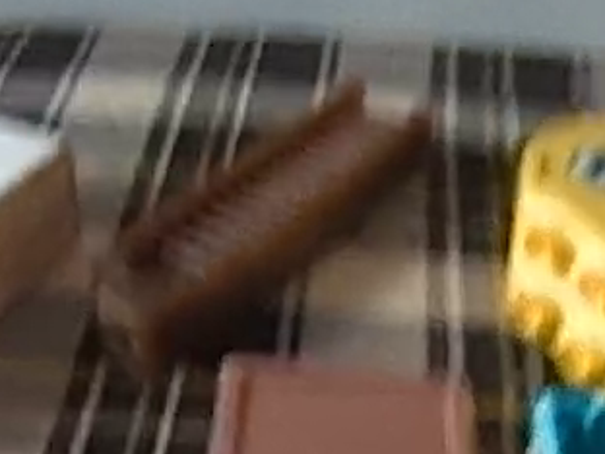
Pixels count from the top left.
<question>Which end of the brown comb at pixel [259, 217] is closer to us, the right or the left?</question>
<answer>the left end</answer>
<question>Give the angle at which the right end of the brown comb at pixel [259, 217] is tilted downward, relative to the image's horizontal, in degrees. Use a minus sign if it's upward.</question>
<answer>-37</answer>
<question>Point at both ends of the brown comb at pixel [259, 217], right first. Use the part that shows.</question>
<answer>[417, 102] and [104, 335]</answer>
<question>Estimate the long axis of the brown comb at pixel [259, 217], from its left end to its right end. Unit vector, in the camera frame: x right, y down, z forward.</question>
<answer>x=0.58, y=-0.46, z=0.67</answer>
